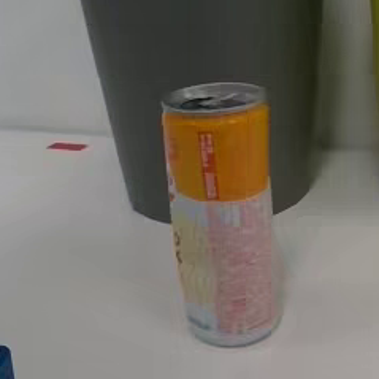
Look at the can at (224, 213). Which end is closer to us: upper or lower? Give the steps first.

Ends: upper (212, 83); lower (236, 345)
Axis, lower to upper (right, down, forward): [-0.10, -0.91, -0.41]
Result: upper

